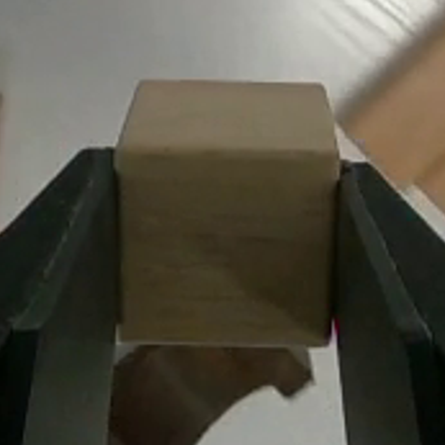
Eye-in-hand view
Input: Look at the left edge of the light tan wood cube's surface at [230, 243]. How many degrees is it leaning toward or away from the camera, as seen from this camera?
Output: Away from the camera by 1 deg.
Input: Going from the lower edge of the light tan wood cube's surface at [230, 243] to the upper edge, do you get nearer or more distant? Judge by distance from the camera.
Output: Nearer.
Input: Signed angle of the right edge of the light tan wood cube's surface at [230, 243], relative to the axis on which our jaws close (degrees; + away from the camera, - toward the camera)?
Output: -1
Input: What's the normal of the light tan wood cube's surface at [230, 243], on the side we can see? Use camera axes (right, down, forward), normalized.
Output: [-0.03, 0.43, -0.90]
